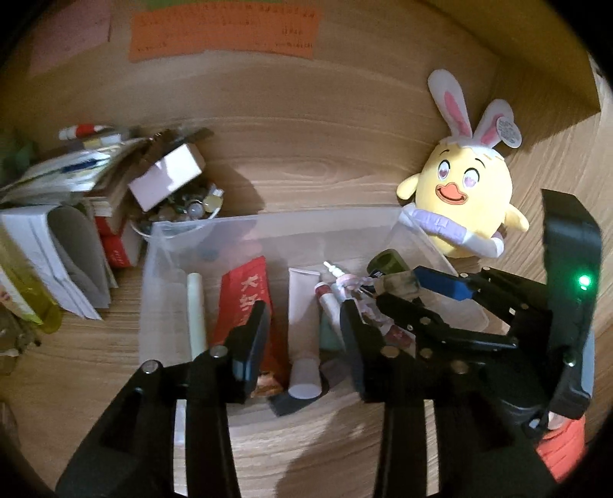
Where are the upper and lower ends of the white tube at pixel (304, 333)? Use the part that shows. (303, 267) and (305, 399)
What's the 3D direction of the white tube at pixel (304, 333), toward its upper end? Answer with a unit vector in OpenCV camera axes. (-0.02, -0.44, 0.90)
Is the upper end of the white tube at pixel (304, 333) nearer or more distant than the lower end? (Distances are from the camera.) more distant
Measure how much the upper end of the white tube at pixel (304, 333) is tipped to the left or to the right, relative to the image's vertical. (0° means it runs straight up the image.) 1° left
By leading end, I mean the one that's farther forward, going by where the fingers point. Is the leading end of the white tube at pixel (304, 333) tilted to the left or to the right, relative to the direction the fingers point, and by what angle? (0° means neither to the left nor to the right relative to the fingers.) 1° left
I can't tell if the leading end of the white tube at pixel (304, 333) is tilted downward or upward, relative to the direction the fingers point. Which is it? up
